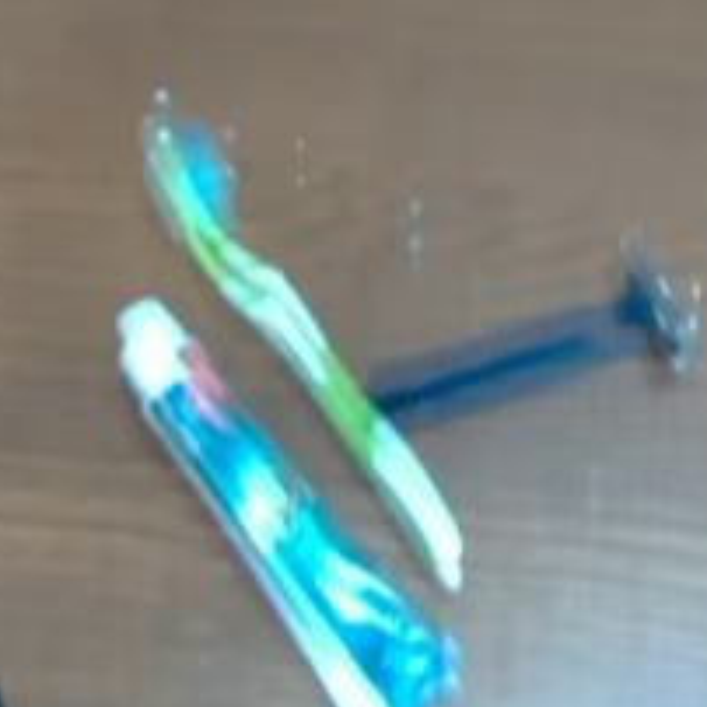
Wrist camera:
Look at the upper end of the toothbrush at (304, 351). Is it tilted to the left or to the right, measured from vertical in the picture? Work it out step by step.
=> Ends: upper (128, 111); lower (471, 578)
Result: To the left
